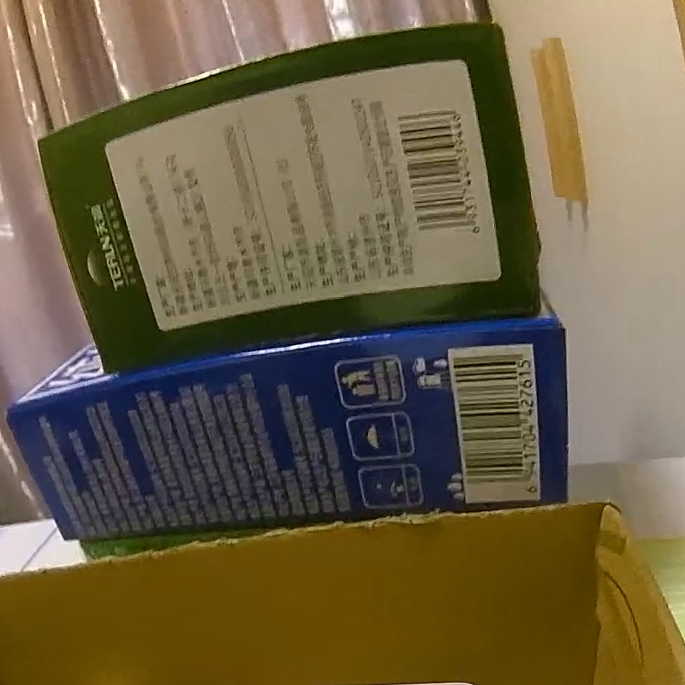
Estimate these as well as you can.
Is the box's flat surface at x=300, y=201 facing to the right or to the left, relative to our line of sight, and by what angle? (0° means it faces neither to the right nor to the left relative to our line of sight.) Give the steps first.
Normal (right, down, forward): (-0.15, 0.32, -0.94)
Result: 12° left

